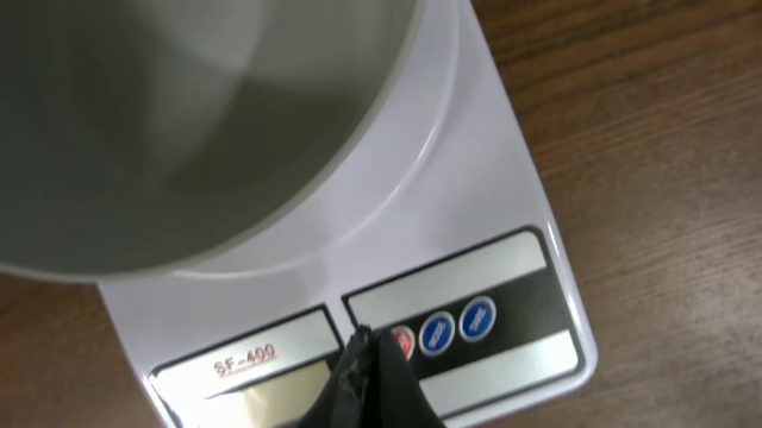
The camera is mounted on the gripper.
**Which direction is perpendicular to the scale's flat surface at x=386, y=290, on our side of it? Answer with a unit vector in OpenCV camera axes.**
[-0.03, 0.13, -0.99]

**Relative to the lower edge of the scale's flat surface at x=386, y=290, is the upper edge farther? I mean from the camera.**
No.

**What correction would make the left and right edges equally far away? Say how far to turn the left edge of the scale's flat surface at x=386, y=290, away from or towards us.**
Turn it 1° towards us.

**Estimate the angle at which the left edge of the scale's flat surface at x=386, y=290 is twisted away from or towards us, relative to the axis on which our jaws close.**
2° away.

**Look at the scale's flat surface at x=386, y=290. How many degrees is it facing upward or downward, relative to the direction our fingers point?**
18° up.

